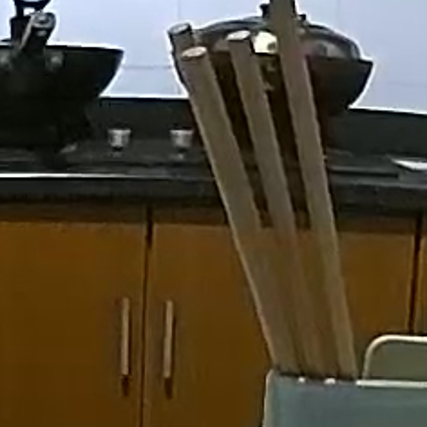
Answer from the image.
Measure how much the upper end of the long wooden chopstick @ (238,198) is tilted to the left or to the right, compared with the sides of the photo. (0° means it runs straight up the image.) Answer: Left by 17°
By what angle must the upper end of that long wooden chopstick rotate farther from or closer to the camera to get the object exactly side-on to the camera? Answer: Turn it farther from the camera by 30°
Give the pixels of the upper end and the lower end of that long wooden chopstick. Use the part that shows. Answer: (181,23) and (290,374)
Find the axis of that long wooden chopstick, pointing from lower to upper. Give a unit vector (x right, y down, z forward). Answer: x=-0.26, y=-0.83, z=-0.49
